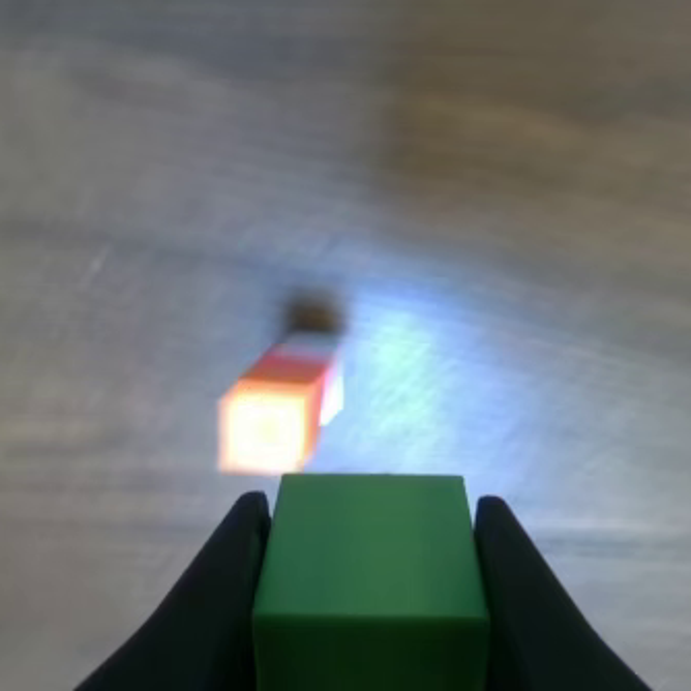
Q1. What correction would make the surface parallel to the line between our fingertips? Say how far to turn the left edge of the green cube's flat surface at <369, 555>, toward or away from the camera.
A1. Turn it 1° toward the camera.

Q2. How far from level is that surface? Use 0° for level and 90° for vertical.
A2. 70°.

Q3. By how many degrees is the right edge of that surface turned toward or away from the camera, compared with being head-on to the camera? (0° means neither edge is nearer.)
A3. 0°.

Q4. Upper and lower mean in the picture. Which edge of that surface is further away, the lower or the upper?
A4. Upper.

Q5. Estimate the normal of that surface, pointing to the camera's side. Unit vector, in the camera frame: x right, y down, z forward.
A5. (-0.02, -0.85, -0.52)

